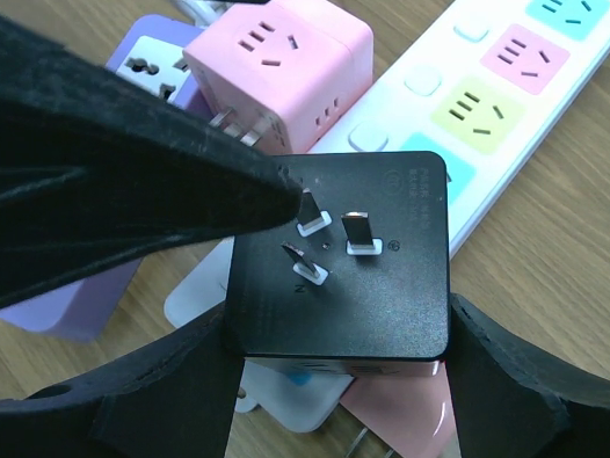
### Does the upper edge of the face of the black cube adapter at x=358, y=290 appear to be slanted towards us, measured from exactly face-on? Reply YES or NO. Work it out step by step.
Normal (right, down, forward): (-0.21, -0.39, -0.90)
Result: NO

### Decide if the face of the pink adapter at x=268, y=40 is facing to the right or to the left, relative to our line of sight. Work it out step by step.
Normal (right, down, forward): (-0.12, -0.36, -0.93)
Result: left

